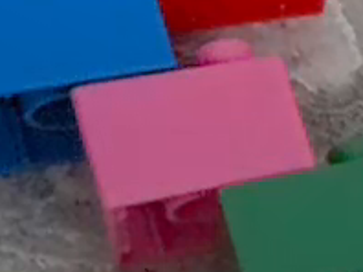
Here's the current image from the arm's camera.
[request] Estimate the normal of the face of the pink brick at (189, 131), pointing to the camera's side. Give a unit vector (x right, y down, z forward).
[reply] [0.02, -0.36, -0.93]
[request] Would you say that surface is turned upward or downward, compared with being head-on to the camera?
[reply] Up
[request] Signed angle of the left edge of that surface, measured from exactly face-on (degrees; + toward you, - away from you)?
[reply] 1
